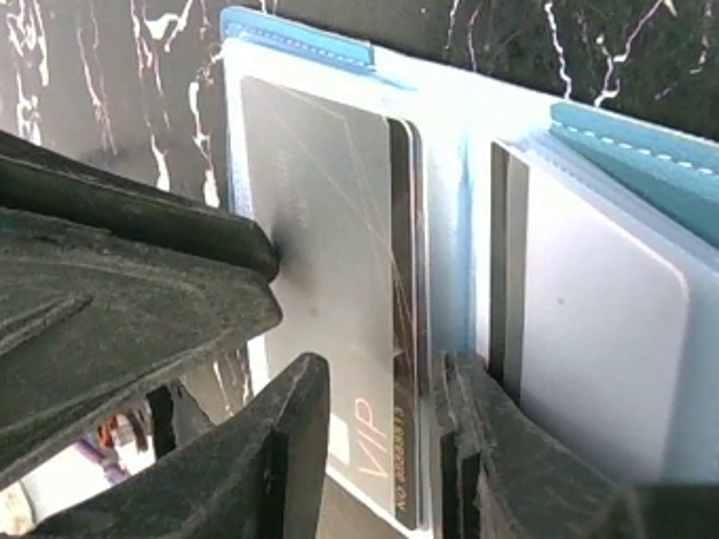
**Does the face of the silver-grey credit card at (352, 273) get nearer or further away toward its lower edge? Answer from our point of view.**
further away

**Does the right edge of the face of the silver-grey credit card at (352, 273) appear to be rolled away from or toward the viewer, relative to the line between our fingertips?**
toward

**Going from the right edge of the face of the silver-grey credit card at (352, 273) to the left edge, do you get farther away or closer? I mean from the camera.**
farther away

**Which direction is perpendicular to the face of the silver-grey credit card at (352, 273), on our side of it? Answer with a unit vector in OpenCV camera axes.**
x=-0.80, y=0.28, z=-0.53

